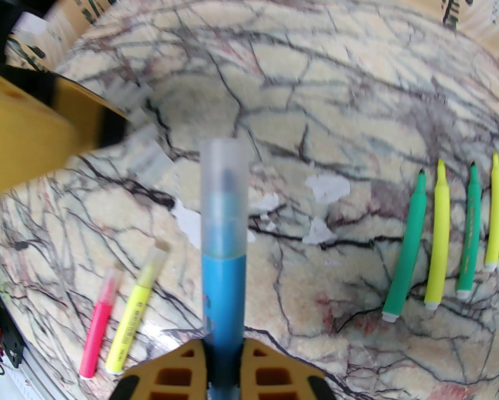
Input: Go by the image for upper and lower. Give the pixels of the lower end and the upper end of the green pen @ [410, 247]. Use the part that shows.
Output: [387, 321] and [422, 169]
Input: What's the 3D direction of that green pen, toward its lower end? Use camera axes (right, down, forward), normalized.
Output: (-0.36, 0.90, -0.23)
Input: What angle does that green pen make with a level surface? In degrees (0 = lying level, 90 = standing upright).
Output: 0 degrees
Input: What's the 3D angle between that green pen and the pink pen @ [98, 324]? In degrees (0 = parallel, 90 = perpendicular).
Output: 3 degrees
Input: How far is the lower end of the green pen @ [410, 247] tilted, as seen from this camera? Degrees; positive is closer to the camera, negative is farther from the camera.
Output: 15
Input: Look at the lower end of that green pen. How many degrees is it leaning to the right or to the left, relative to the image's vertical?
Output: To the left by 13 degrees
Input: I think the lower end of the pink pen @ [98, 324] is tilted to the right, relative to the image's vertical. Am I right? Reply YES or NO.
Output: NO
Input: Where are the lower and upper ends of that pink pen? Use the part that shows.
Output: [84, 378] and [116, 268]
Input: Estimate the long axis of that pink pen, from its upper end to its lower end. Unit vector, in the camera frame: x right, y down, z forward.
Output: (-0.33, 0.91, -0.25)
